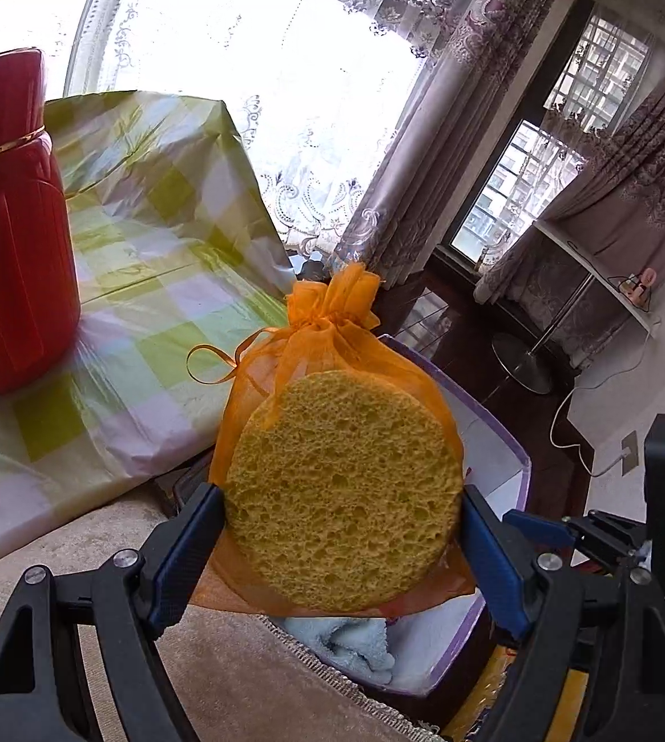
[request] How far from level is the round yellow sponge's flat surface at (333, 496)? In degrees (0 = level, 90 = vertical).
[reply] 40 deg
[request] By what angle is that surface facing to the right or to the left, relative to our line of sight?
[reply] 3 deg to the left
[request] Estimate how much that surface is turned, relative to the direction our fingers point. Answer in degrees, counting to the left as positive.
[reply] 4
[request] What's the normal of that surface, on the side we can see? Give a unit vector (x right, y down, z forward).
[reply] [-0.06, -0.16, -0.98]
